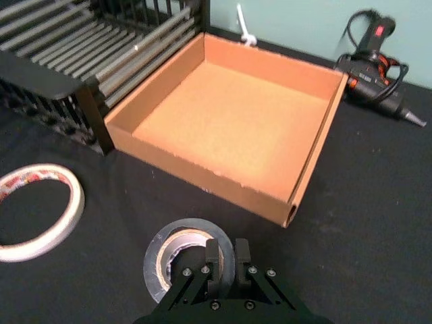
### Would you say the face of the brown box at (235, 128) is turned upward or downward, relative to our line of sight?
up

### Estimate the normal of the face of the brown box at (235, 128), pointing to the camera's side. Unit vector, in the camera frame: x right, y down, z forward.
x=0.01, y=-0.61, z=-0.79

